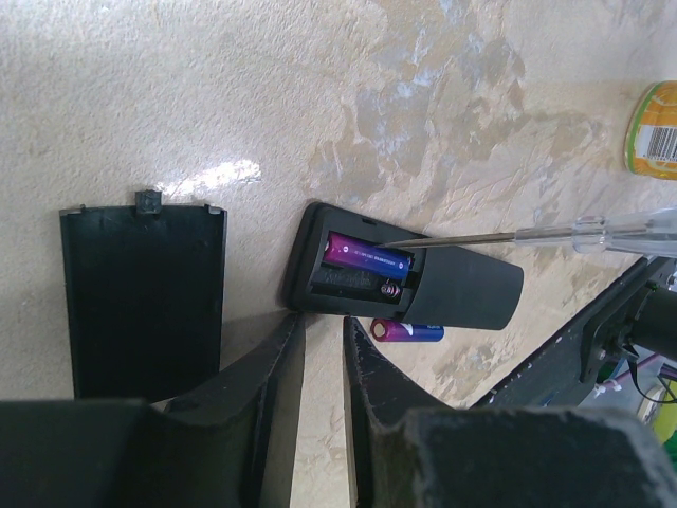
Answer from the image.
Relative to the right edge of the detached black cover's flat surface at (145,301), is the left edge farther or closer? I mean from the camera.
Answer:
closer
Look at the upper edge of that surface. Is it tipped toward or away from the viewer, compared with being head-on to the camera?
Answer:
toward the viewer
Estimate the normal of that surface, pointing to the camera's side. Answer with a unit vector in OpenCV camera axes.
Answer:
[0.63, 0.30, -0.72]
